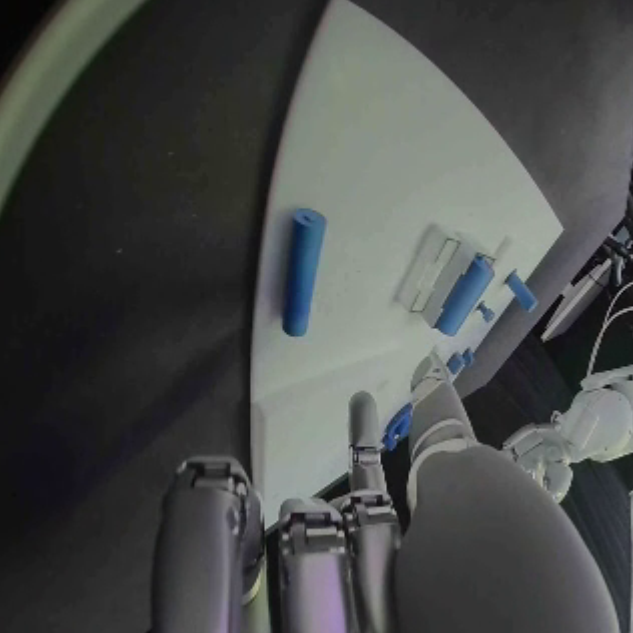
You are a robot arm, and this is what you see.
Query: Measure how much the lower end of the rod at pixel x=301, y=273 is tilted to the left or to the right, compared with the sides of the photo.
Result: to the left by 8 deg
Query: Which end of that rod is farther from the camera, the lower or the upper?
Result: the lower end
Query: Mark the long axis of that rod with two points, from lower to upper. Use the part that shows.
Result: x=294, y=336 and x=311, y=209
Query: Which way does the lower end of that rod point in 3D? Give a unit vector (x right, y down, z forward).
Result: x=-0.15, y=0.80, z=0.59
